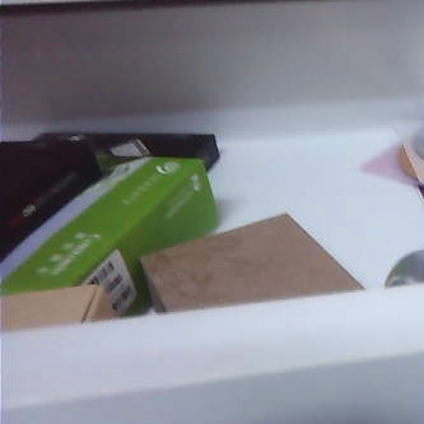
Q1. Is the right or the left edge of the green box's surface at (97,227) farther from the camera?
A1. left

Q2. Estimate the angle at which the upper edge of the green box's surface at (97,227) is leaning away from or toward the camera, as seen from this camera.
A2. 62° away

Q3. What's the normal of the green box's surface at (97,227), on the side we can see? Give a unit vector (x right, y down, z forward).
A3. x=-0.12, y=-0.88, z=-0.46

